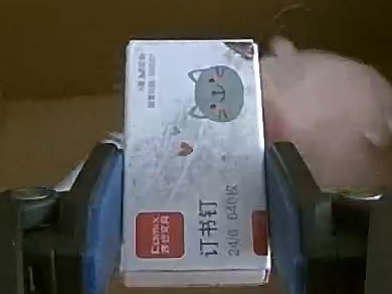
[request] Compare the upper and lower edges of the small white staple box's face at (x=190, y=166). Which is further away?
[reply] upper
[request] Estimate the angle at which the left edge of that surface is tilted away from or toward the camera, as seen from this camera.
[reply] 1° toward
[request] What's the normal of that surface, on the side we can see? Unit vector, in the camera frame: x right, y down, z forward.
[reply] [0.02, -0.48, -0.88]
